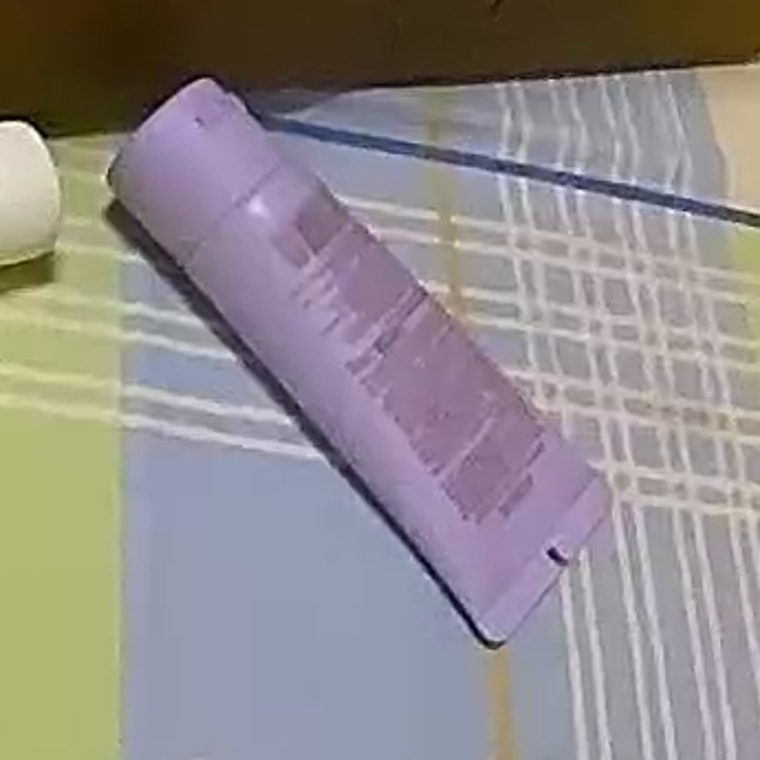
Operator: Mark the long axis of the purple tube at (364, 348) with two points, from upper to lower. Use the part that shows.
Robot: (156, 109) and (560, 593)
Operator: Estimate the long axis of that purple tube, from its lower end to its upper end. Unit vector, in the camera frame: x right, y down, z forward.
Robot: x=-0.65, y=-0.75, z=-0.11
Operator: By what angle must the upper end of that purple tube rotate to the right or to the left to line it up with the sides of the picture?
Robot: Turn it 40 degrees right
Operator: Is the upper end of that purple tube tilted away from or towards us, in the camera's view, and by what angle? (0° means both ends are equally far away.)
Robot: 5 degrees towards
